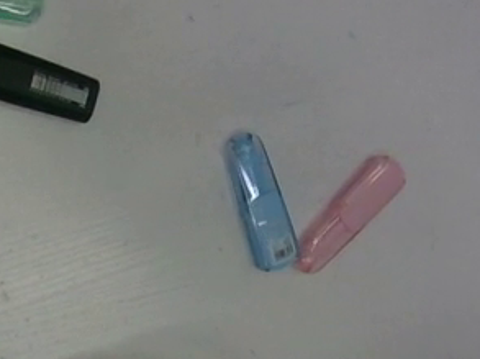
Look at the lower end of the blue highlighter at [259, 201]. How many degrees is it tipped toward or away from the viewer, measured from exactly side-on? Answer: away from the viewer by 15°
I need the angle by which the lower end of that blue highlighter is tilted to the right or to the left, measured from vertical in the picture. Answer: to the right by 17°
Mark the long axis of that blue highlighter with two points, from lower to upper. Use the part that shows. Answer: [280, 270] and [239, 132]
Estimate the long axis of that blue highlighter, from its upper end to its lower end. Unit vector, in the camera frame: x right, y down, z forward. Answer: (0.30, 0.93, 0.21)
